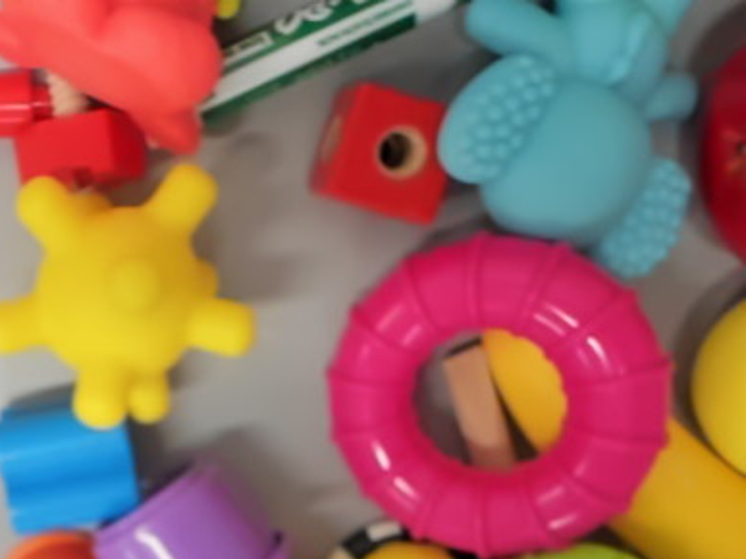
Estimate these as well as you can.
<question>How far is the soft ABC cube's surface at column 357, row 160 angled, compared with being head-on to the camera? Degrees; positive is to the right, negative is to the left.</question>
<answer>11</answer>
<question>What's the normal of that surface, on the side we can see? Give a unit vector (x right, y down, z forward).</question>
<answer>x=0.20, y=0.08, z=-0.98</answer>
